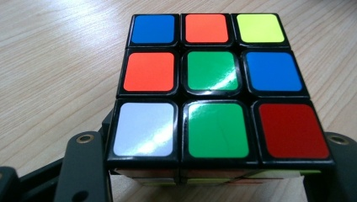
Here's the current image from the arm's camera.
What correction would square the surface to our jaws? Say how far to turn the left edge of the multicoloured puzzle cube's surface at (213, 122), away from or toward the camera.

Turn it 2 degrees toward the camera

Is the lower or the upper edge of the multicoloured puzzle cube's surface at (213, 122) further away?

Upper

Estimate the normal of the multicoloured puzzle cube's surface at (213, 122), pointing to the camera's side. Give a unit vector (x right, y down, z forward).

(-0.03, -0.43, -0.90)

